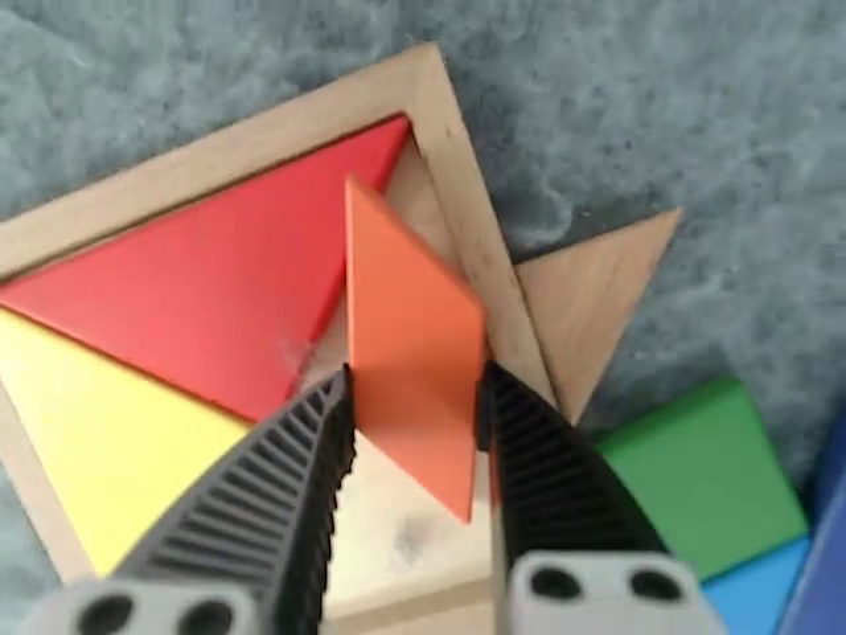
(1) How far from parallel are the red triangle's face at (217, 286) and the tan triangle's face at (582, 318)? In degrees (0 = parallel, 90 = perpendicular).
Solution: 4°
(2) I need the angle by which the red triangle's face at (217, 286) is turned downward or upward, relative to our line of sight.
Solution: down by 7°
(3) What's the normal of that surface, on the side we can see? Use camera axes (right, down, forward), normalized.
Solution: x=-0.07, y=0.17, z=-0.98
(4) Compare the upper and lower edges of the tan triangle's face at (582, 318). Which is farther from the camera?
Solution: lower
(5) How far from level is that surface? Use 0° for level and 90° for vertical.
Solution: 3°
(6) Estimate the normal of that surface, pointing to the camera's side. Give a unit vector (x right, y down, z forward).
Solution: x=-0.13, y=0.21, z=-0.97
